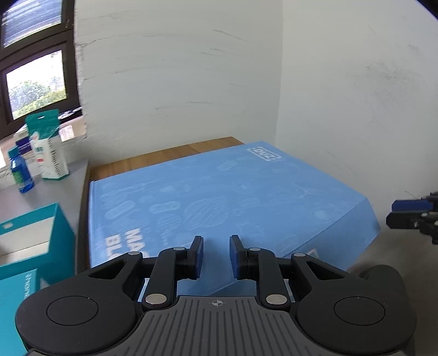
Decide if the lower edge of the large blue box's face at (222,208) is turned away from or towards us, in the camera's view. towards us
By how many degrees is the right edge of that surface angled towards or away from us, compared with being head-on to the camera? away from us by 2 degrees
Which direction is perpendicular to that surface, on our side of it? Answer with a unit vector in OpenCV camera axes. x=0.01, y=-0.87, z=-0.50
